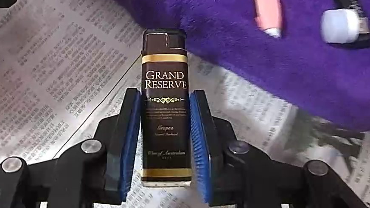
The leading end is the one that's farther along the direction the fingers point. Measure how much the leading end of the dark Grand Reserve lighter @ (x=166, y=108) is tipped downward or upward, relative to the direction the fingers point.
up by 47°
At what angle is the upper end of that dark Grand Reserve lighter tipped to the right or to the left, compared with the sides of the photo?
0°
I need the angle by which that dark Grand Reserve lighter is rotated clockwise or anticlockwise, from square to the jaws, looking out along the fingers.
0°
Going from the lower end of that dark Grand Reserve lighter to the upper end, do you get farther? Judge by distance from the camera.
yes
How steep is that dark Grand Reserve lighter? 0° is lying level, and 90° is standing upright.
3°
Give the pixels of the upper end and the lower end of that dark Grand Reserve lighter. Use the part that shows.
(x=165, y=29) and (x=166, y=186)
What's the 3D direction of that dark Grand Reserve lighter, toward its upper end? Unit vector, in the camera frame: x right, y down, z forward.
x=-0.03, y=-0.98, z=0.21
